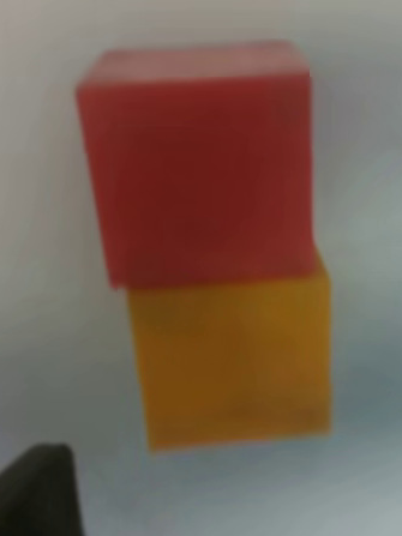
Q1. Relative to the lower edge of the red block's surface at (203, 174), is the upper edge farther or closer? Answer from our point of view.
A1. Closer

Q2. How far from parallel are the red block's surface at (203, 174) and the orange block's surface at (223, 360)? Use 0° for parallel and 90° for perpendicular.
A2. 2 degrees

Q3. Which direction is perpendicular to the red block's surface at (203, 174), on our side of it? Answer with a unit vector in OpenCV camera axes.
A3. (0.01, 0.43, -0.90)

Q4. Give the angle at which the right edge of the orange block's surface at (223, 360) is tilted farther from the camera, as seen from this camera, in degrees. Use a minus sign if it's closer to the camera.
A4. 3

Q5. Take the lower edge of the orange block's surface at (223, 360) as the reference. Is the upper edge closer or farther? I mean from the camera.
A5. Closer

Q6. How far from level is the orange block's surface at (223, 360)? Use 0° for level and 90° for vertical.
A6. 2 degrees

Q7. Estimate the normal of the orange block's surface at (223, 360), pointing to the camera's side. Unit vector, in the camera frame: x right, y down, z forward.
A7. (0.02, 0.40, -0.91)

